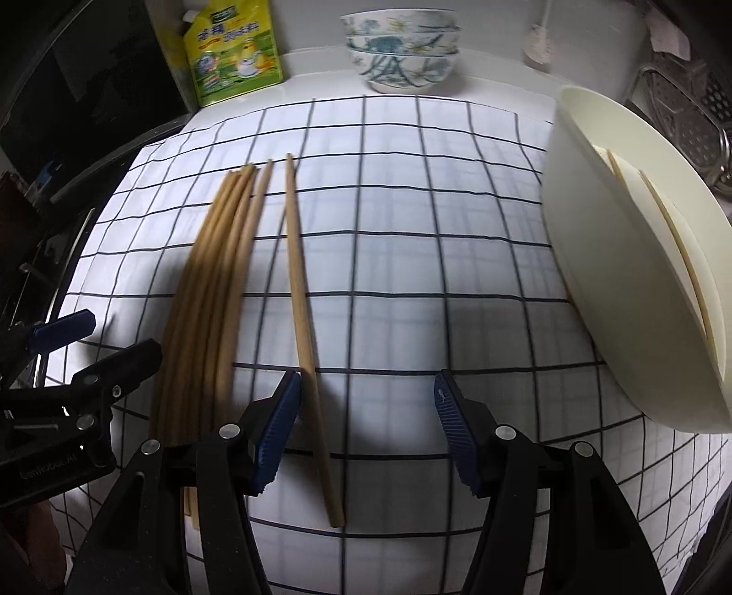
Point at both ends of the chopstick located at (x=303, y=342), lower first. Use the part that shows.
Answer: (x=337, y=527) and (x=291, y=153)
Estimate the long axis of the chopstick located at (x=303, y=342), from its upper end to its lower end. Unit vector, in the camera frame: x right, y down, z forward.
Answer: [0.19, 0.88, -0.43]
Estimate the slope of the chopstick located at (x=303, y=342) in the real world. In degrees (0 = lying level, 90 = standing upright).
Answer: 0°.
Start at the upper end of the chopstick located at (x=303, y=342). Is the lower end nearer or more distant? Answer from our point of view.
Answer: Nearer.
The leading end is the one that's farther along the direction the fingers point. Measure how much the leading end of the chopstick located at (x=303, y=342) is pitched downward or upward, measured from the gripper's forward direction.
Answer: Upward by 52°.
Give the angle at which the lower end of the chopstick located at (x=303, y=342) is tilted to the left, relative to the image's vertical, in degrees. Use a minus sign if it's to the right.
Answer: -7
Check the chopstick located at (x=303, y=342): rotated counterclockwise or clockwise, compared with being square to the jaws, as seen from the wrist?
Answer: Counterclockwise.
